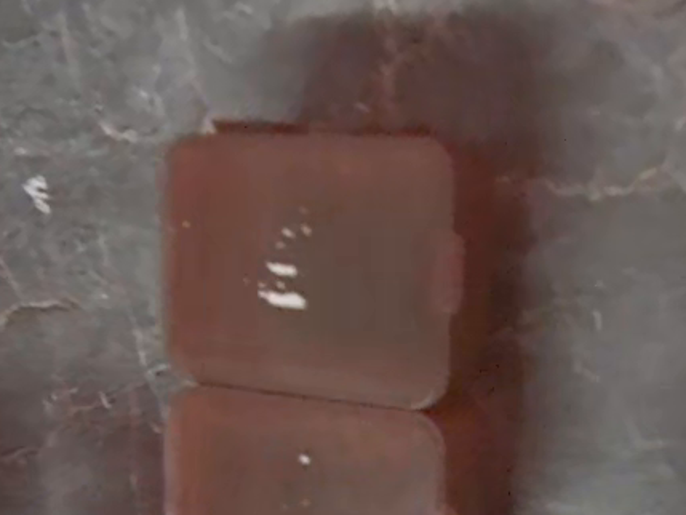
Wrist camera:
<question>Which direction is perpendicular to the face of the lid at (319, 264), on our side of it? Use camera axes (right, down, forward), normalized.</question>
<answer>x=-0.51, y=0.04, z=-0.86</answer>
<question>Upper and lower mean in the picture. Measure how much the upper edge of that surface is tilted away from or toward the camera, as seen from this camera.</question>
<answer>3° toward the camera.</answer>
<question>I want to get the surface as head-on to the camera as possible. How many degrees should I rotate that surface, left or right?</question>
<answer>Turn it 32° right.</answer>
